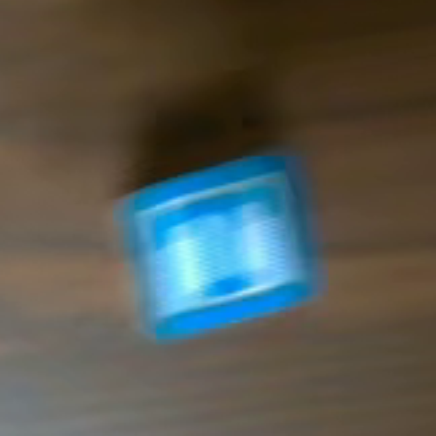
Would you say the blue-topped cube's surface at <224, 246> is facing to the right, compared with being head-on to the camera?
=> Yep.
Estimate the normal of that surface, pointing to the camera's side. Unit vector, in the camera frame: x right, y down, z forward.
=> (0.17, 0.00, -0.99)
